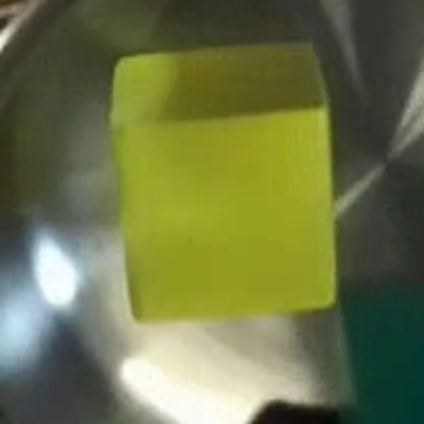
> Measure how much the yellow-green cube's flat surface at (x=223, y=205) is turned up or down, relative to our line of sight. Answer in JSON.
{"direction": "down", "degrees": 25}
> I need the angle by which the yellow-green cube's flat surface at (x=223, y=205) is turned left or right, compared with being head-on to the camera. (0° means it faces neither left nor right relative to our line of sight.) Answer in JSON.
{"direction": "right", "degrees": 6}
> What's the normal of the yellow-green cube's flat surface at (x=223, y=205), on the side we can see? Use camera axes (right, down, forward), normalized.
(0.09, 0.43, -0.90)
